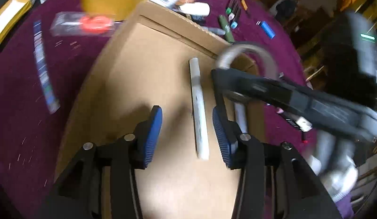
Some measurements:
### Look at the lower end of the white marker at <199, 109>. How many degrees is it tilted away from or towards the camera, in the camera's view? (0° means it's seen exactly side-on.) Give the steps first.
Ends: lower <203, 160>; upper <193, 57>
Axis, upper to lower (right, down, forward): [0.07, 0.97, -0.23]
Result: 15° towards the camera

